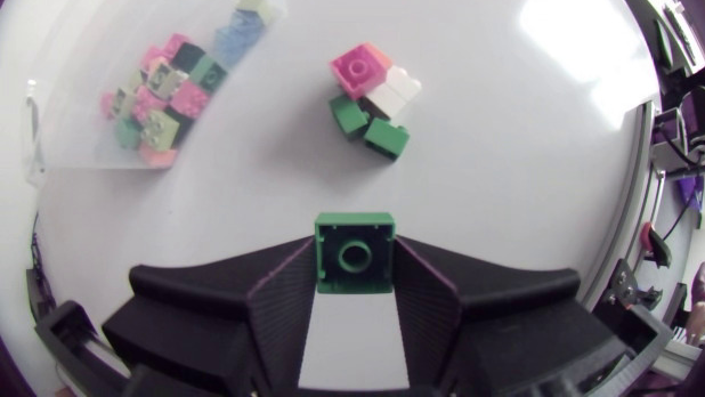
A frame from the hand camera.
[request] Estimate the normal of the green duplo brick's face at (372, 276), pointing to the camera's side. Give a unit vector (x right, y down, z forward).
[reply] (-0.04, 0.18, -0.98)
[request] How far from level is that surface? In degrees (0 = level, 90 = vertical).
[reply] 11°
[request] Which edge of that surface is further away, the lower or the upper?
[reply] The lower edge
